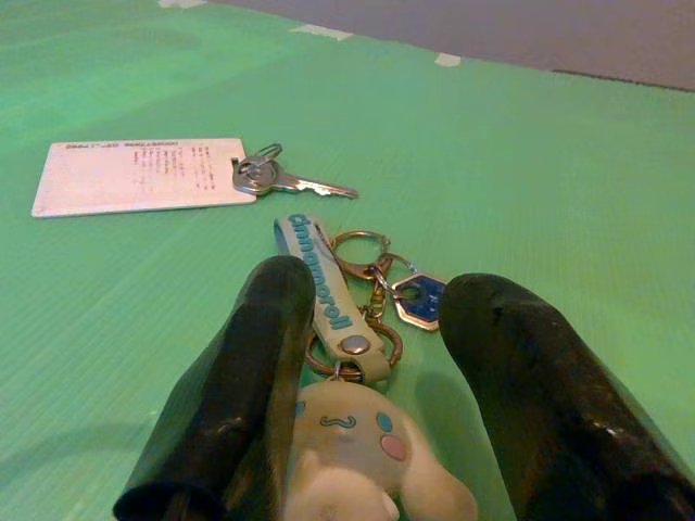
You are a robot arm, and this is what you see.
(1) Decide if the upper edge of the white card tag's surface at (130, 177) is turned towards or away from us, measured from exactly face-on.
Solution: Away
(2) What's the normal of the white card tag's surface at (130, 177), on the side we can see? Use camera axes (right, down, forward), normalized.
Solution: [0.09, -0.74, -0.67]
